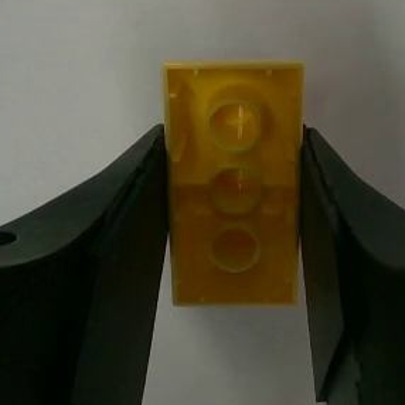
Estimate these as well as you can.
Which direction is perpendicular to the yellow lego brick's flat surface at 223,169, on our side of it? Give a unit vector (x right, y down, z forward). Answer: (-0.07, 0.31, -0.95)
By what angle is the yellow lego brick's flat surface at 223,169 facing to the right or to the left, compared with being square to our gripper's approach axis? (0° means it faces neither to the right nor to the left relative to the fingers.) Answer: 2 deg to the right
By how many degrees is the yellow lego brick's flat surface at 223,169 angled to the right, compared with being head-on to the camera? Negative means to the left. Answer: -2
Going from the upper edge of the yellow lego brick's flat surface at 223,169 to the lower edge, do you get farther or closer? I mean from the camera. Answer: farther
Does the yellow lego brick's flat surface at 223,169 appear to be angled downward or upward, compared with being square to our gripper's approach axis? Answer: upward
